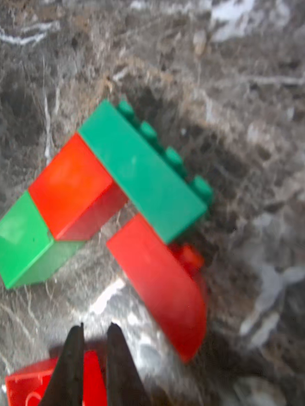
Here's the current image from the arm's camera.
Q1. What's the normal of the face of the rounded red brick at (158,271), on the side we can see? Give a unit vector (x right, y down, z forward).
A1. (-0.25, -0.10, -0.96)

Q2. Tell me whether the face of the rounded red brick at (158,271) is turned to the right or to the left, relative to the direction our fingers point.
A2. Left

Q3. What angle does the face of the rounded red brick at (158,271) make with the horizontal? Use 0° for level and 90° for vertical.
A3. 1°

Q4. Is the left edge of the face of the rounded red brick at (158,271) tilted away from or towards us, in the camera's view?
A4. Away

